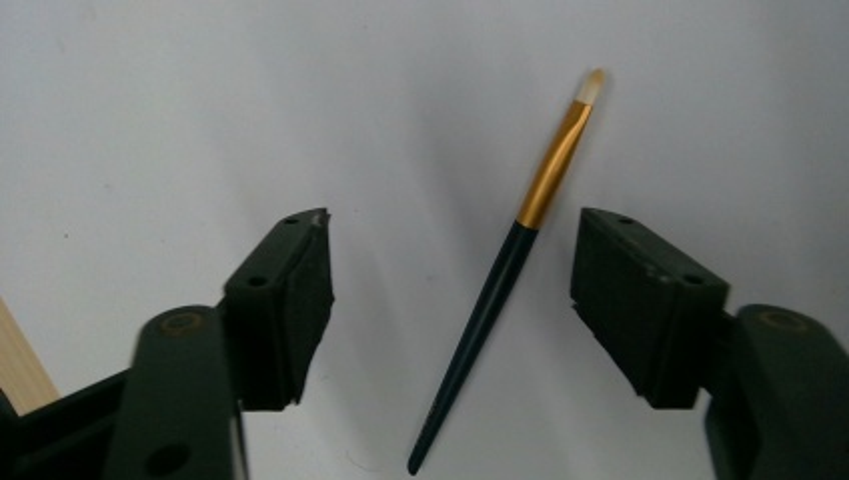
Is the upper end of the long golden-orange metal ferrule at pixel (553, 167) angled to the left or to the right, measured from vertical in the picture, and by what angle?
25 degrees to the right
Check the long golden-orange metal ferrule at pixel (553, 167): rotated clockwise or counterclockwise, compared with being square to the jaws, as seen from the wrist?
clockwise
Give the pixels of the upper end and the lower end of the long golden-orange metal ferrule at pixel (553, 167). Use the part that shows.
(584, 102) and (524, 226)
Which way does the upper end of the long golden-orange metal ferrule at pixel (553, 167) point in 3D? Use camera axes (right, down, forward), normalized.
(0.35, -0.88, -0.34)
